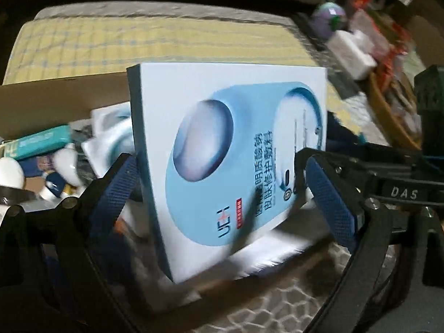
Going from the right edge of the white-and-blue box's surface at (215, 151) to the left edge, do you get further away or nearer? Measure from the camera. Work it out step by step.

Normal (right, down, forward): [0.64, 0.13, -0.76]
Result: nearer

